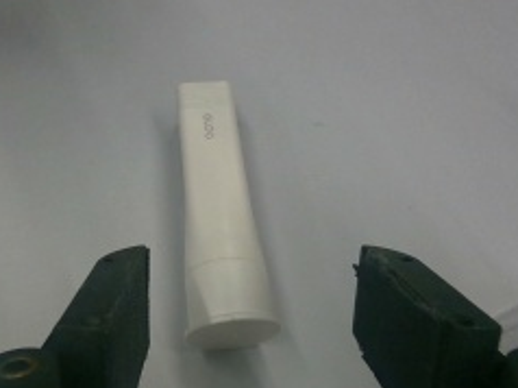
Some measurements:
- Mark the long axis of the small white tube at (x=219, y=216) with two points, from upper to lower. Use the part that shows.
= (x=200, y=81) and (x=238, y=347)
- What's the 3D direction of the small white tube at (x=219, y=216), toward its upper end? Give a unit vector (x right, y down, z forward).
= (-0.17, -0.82, 0.55)
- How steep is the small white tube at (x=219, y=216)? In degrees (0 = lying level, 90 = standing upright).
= 2 deg
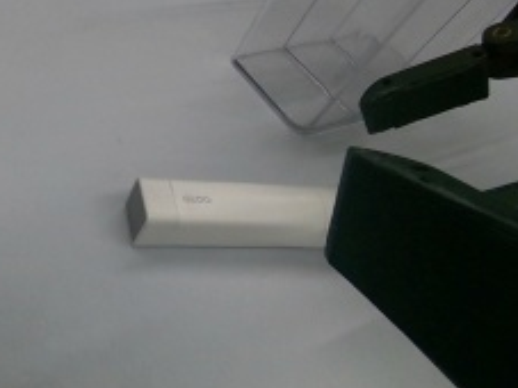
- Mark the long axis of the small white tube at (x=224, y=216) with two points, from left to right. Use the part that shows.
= (x=126, y=211) and (x=334, y=220)
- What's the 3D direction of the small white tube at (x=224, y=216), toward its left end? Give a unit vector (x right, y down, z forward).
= (-0.84, -0.04, -0.53)
